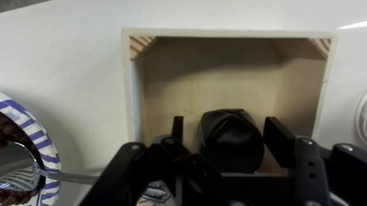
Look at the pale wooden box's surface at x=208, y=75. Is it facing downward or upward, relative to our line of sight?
Down.

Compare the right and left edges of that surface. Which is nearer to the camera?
Left.

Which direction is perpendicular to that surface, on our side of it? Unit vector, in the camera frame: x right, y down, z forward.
(0.07, 0.30, -0.95)

